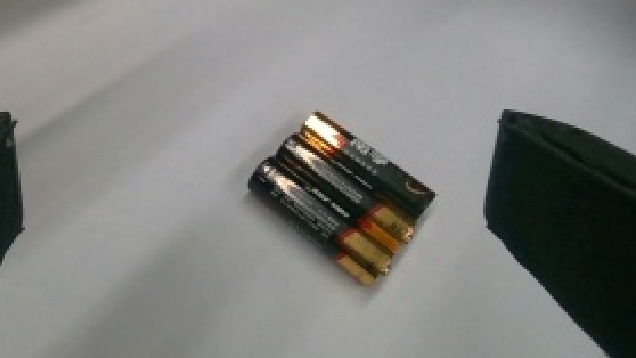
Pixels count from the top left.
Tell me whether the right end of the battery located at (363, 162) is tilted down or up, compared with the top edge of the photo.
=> down
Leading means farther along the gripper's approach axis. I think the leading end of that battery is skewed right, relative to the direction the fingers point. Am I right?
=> no
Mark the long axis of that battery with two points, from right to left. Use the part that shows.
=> (425, 208) and (306, 120)
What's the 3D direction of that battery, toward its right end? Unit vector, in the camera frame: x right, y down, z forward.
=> (0.79, 0.62, -0.04)
